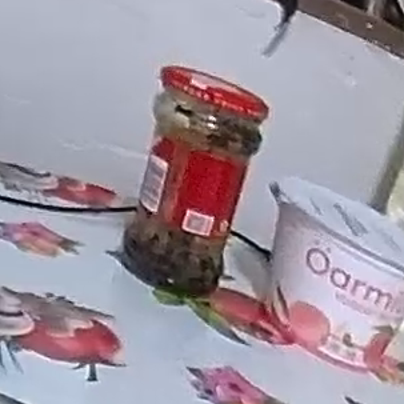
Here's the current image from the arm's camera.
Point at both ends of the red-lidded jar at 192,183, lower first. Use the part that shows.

163,289 and 215,76

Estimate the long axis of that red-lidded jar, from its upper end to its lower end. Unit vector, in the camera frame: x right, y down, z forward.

(-0.30, 0.92, 0.26)

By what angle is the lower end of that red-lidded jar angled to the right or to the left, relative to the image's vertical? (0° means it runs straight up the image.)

left by 14°

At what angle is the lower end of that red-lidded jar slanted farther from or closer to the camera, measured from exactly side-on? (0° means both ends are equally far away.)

farther by 15°

